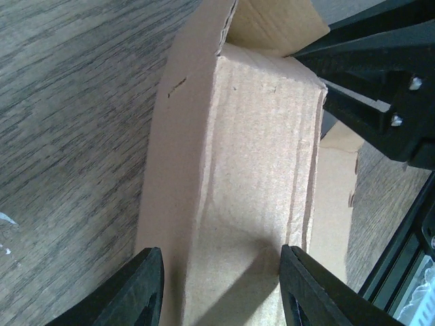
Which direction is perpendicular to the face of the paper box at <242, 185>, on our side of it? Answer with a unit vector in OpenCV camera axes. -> [0.30, 0.03, -0.95]
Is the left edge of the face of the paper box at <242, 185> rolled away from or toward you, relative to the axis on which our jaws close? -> toward
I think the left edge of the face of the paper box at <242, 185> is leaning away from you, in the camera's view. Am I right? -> no
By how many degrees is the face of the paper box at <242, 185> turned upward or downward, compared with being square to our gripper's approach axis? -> up by 22 degrees
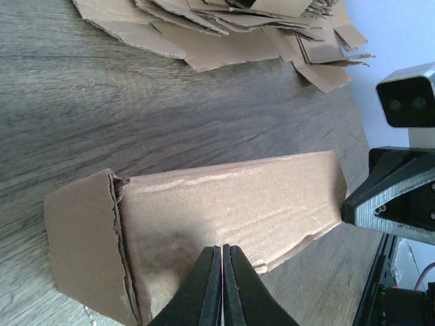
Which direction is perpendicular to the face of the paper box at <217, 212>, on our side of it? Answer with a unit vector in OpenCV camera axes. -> [0.68, -0.21, -0.71]
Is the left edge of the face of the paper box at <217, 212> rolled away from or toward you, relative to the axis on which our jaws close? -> toward
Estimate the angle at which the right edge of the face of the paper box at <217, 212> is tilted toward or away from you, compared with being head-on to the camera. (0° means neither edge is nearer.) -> away by 43 degrees
